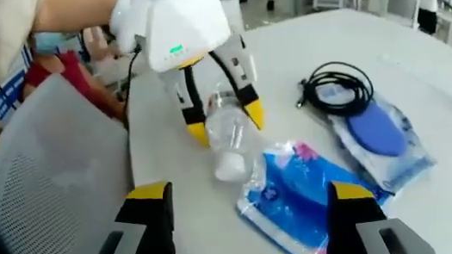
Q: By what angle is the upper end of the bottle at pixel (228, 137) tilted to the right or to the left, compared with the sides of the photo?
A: to the left by 9 degrees
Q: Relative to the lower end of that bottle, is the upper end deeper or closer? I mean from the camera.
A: deeper
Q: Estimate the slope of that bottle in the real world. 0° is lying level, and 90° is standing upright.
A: 20 degrees
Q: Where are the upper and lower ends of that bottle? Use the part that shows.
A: (221, 92) and (236, 181)
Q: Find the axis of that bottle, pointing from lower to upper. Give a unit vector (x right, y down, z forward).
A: (-0.13, -0.89, 0.44)
